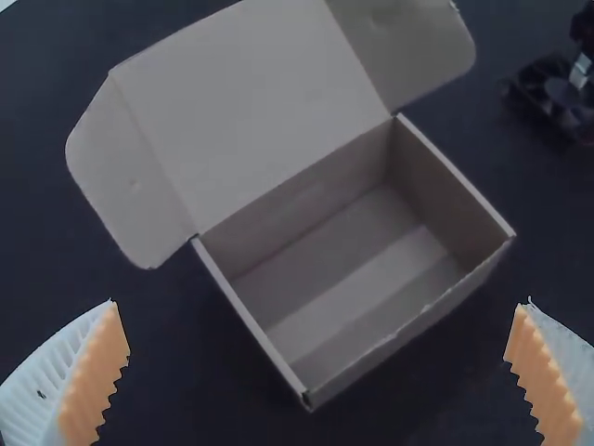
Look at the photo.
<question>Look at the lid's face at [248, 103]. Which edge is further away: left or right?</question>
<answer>Right</answer>
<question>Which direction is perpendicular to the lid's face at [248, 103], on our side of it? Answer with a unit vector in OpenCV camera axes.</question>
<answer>x=0.31, y=0.00, z=-0.95</answer>
